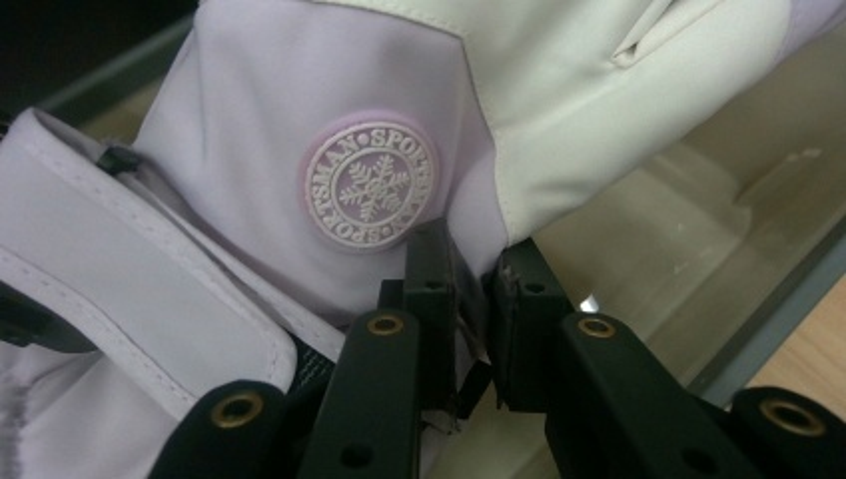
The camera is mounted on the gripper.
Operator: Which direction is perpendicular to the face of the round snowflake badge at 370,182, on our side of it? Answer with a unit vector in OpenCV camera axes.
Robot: [0.29, 0.27, -0.92]
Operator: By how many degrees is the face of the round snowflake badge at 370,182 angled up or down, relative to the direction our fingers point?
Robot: up by 2 degrees
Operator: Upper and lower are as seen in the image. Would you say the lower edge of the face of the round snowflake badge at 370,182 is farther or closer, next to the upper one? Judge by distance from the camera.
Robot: farther
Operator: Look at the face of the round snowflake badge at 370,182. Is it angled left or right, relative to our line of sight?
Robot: right
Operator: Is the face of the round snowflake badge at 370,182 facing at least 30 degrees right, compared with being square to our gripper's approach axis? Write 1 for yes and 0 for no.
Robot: 0
